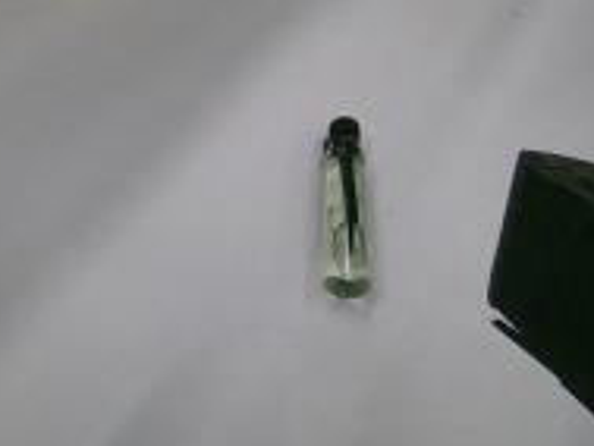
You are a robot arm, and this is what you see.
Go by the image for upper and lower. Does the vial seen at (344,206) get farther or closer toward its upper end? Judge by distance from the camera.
Farther.
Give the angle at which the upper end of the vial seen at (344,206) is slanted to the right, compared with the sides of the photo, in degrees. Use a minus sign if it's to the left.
-1
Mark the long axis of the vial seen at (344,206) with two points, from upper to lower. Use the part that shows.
(342,117) and (346,297)
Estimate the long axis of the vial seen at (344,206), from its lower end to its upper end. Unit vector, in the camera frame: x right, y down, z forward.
(0.03, -0.82, 0.57)
